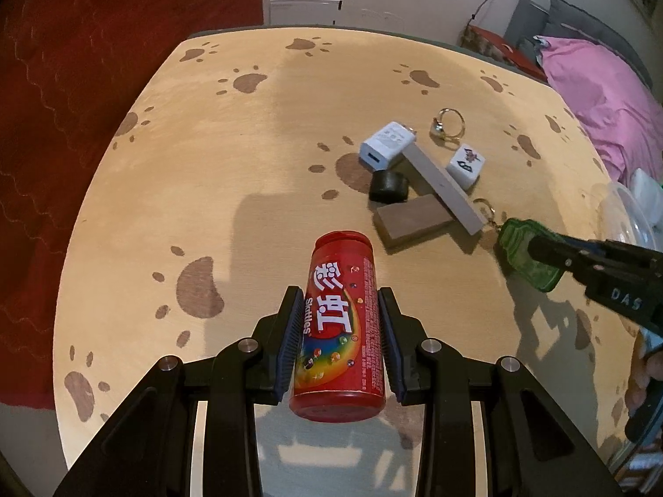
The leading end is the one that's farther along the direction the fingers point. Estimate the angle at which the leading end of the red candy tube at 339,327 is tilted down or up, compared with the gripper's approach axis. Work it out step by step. Ends: upper 342,230; lower 336,422
Axis, lower to upper (right, down, forward): (0.05, -0.70, 0.71)
Fingers: (0.01, -0.35, 0.94)
Result: up by 24°
